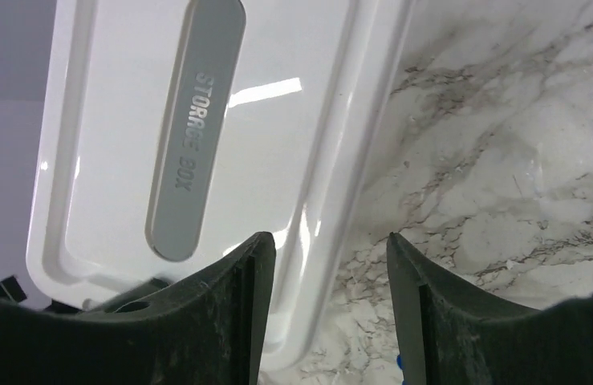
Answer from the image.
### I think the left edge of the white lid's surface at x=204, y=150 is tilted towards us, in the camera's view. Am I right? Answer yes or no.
no

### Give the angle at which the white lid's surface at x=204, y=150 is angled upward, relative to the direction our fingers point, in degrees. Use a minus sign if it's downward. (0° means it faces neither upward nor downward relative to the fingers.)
42

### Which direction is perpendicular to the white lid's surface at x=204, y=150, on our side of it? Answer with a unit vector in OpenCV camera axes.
[-0.28, 0.13, -0.95]

